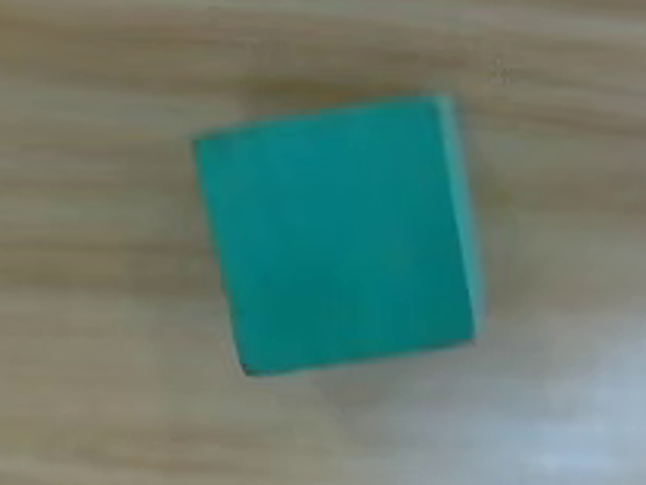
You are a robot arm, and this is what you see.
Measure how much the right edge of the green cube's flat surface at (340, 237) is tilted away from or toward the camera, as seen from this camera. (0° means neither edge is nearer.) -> 9° toward the camera
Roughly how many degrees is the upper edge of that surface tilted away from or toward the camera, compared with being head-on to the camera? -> 7° toward the camera
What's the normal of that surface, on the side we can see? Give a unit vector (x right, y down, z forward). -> (-0.16, 0.13, -0.98)
